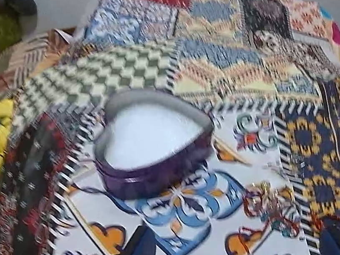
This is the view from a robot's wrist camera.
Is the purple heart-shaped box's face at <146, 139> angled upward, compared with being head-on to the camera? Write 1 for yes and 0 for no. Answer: 1
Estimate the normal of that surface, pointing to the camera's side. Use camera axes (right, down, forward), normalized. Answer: x=-0.03, y=-0.71, z=-0.70
